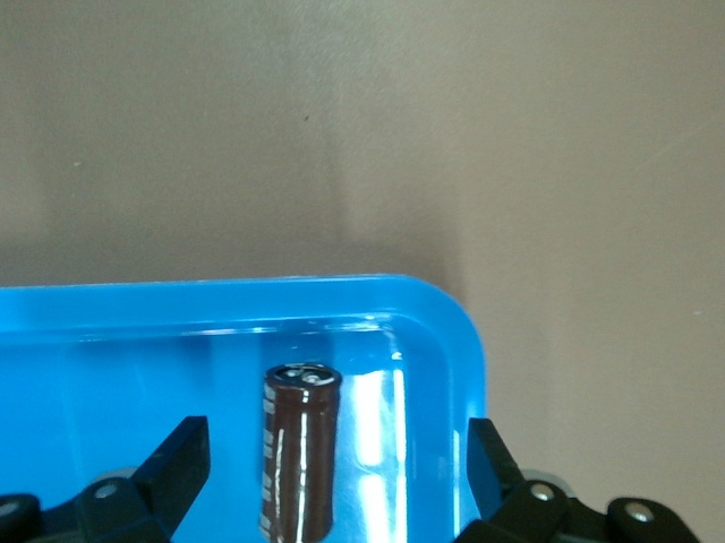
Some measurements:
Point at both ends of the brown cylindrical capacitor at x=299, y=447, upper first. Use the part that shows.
x=303, y=363 and x=294, y=542
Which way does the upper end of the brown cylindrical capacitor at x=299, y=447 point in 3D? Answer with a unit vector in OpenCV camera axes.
x=0.06, y=-1.00, z=-0.06
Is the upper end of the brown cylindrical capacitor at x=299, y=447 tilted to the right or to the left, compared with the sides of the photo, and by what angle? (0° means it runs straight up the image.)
right by 3 degrees
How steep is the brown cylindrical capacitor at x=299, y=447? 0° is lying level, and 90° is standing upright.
0 degrees
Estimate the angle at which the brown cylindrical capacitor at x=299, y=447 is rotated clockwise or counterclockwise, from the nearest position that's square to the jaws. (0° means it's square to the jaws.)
CW by 5 degrees
